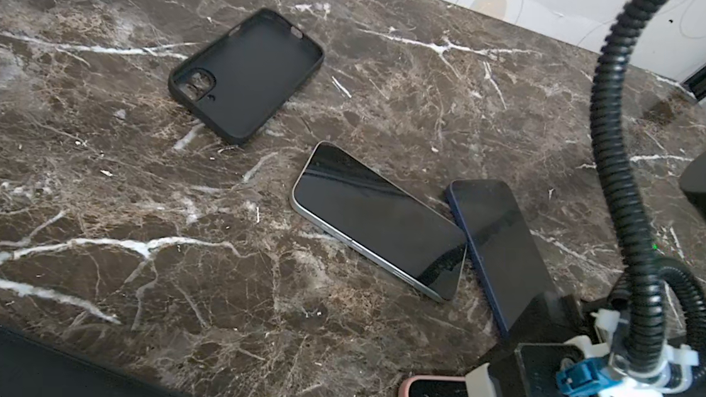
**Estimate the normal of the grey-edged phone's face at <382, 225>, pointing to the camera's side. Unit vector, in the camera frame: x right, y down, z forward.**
x=0.44, y=-0.53, z=-0.73

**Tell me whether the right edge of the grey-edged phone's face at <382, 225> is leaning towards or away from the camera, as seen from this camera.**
away

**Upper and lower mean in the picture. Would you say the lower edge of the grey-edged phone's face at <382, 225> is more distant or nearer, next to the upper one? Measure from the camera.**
nearer

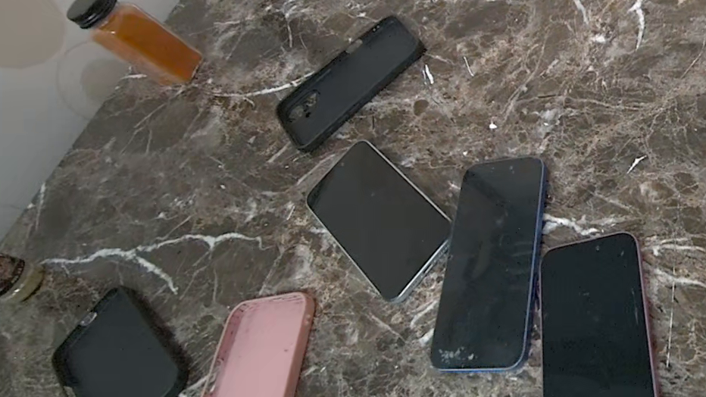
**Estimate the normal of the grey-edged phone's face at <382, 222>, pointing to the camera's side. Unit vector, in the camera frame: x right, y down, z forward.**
x=-0.62, y=-0.42, z=-0.66

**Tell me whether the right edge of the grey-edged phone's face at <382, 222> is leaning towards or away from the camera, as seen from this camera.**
towards

